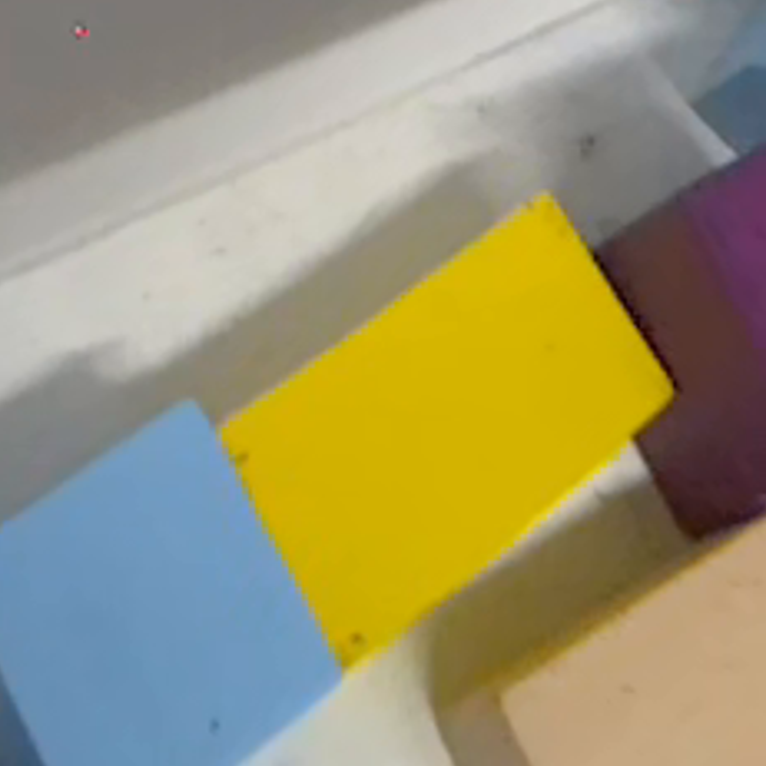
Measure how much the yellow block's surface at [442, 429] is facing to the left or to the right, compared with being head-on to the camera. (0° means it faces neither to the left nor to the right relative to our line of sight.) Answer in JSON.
{"direction": "right", "degrees": 27}
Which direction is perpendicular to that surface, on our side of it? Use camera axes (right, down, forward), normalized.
x=0.42, y=-0.23, z=-0.88
